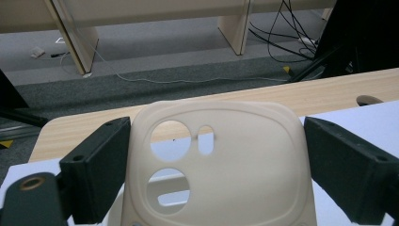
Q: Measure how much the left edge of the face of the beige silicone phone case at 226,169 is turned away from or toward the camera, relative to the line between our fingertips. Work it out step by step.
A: Normal (right, down, forward): x=0.00, y=-0.12, z=-0.99
Line between the fingertips: x=1.00, y=0.00, z=0.00
Result: 0°
